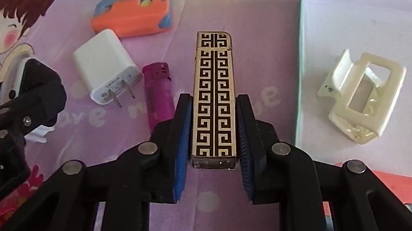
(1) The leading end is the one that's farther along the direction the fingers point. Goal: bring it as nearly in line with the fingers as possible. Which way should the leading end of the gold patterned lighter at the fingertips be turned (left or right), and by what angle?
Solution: 0°.
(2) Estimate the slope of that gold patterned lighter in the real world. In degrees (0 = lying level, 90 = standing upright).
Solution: 16°.
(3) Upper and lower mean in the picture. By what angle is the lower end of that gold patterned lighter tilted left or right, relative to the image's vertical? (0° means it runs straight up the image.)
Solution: 0°.
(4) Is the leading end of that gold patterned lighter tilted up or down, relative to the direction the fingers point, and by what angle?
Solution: Up by 24°.
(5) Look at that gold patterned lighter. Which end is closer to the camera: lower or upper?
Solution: The lower end.
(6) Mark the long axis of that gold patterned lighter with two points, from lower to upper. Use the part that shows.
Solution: 214,168 and 213,31
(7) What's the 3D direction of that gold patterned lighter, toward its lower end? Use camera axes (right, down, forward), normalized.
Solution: x=-0.02, y=0.84, z=-0.55
